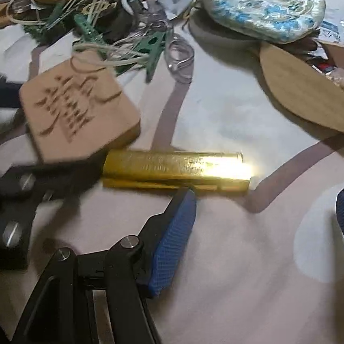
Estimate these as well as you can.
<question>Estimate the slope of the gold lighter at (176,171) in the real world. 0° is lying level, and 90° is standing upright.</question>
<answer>1 deg.</answer>
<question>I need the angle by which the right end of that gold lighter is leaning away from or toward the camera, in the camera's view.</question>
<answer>Toward by 10 deg.</answer>
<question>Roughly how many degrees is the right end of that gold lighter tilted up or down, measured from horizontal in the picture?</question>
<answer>Down by 2 deg.</answer>
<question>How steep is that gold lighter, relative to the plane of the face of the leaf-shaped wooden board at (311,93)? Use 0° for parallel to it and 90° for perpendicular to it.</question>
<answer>39 deg.</answer>
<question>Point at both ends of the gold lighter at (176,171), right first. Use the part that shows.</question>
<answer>(251,172) and (102,167)</answer>
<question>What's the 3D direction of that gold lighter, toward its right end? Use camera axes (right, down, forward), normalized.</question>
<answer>x=0.98, y=0.02, z=-0.18</answer>
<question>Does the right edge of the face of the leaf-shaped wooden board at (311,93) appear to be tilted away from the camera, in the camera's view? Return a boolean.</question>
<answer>False</answer>
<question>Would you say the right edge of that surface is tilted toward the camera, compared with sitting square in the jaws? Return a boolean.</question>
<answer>True</answer>
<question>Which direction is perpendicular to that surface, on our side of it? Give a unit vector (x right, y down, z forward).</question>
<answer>x=-0.76, y=0.11, z=-0.64</answer>
